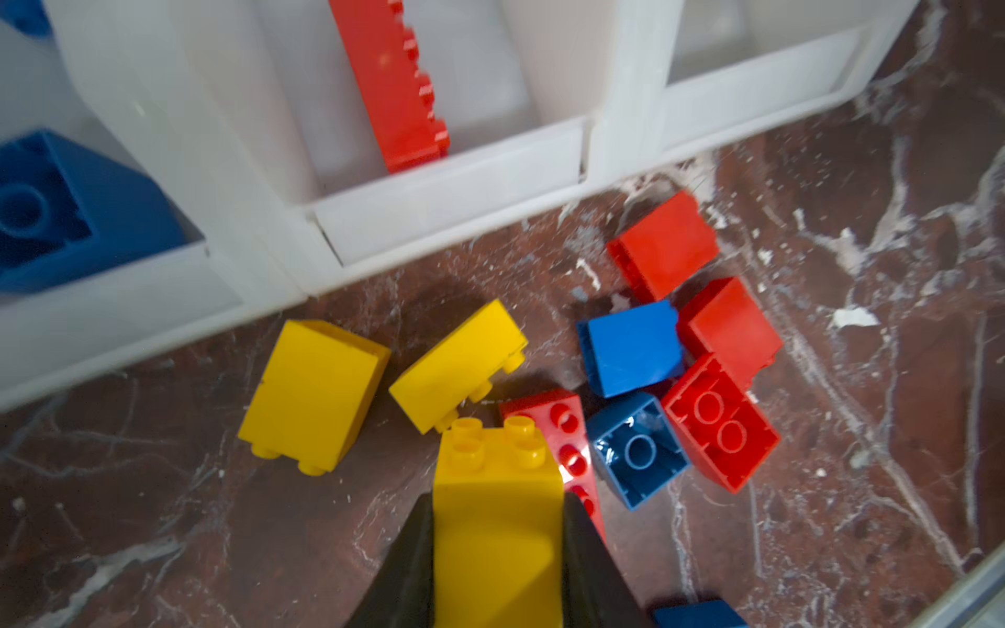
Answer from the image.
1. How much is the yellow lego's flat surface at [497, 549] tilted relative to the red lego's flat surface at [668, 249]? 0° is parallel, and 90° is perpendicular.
8°
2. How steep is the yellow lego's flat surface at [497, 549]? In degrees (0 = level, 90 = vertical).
8°
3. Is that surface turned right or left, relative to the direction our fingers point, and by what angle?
2° right
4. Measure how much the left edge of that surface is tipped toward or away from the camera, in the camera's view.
2° toward
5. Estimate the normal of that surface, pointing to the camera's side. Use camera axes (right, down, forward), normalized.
[0.05, -0.11, -0.99]
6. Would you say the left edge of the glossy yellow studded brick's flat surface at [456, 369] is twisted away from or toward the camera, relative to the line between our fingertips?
toward
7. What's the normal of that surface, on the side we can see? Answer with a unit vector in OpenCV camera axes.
[0.17, 0.01, -0.99]
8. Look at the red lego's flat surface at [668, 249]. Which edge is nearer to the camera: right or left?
left
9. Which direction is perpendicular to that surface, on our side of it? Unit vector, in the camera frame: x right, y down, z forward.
[0.16, -0.01, -0.99]
